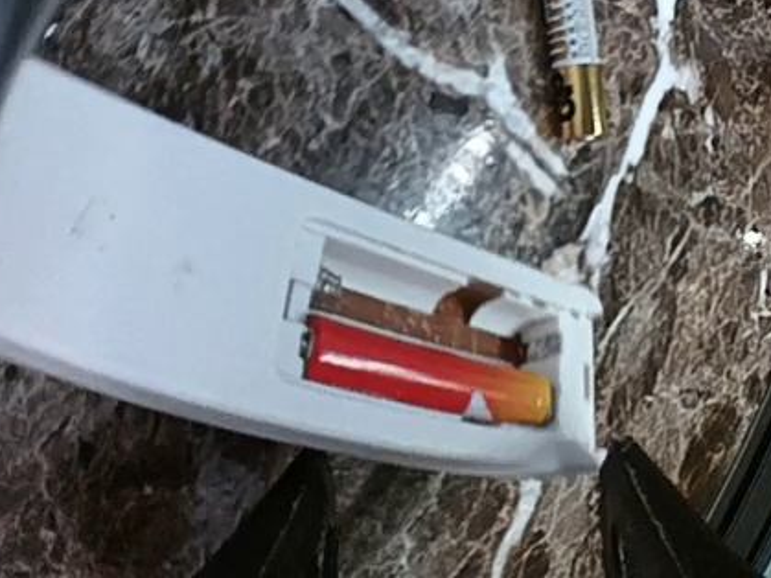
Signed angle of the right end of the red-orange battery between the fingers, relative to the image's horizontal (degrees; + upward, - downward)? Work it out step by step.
Ends: right (553, 409); left (301, 343)
Result: -14

